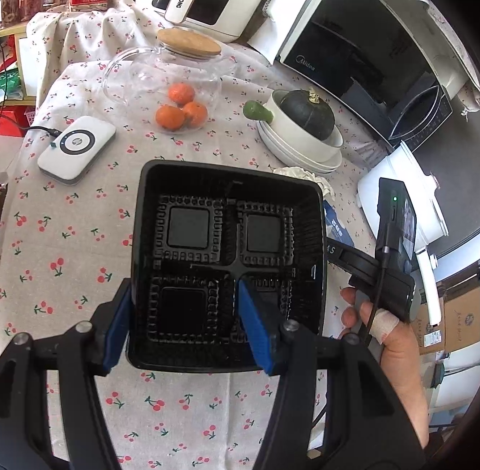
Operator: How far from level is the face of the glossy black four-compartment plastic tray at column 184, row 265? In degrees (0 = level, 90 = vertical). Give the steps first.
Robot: Normal (right, down, forward): x=0.31, y=-0.17, z=-0.94
Up: x=0.49, y=-0.37, z=-0.79
Result: 18 degrees.
